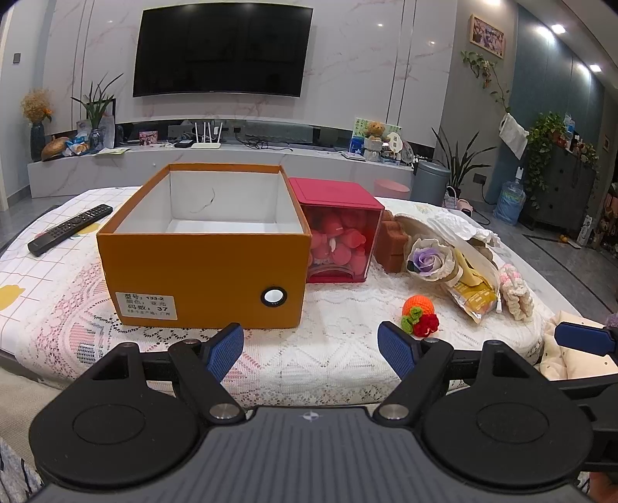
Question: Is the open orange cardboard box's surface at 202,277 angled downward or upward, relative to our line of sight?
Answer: Down

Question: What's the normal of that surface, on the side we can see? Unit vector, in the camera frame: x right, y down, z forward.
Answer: (0.19, 0.50, -0.84)

